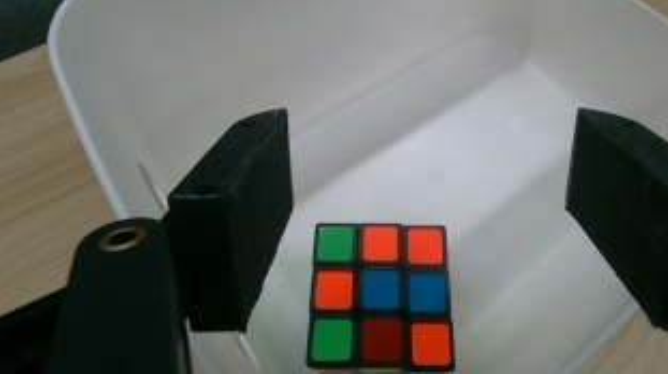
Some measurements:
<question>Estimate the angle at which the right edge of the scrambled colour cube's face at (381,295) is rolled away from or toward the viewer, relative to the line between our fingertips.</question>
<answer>away by 1 degree</answer>
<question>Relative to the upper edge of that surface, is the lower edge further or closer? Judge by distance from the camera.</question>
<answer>closer</answer>
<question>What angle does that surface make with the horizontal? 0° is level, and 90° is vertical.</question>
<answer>2 degrees</answer>
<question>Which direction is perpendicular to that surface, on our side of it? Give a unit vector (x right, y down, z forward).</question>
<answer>(-0.08, -0.40, -0.91)</answer>
